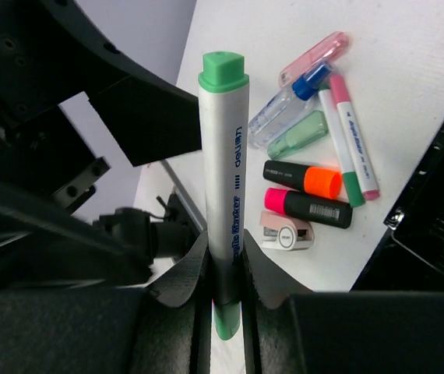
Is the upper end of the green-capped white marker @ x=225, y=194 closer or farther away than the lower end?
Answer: Closer.
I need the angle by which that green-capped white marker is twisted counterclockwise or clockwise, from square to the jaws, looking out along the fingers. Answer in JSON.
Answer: {"direction": "none", "degrees": 0}
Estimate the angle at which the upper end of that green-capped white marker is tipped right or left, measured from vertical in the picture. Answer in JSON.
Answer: {"direction": "left", "degrees": 1}
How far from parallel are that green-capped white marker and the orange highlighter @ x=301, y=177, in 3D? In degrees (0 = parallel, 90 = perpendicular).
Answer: 72 degrees.
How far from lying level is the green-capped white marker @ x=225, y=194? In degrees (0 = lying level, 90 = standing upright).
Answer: 21 degrees.
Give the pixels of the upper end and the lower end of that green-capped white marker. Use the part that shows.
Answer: x=223, y=51 and x=226, y=339
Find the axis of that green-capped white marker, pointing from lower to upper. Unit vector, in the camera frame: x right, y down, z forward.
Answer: [-0.02, -0.82, -0.57]
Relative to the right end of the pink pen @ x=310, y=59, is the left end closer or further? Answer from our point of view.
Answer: Further.
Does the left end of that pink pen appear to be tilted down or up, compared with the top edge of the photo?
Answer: Down.
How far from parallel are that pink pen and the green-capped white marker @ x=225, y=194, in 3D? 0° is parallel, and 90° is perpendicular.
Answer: 53 degrees.
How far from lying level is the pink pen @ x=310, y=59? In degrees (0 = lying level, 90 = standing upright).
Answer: 3 degrees.
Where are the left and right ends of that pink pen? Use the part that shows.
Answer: x=277, y=80 and x=347, y=36
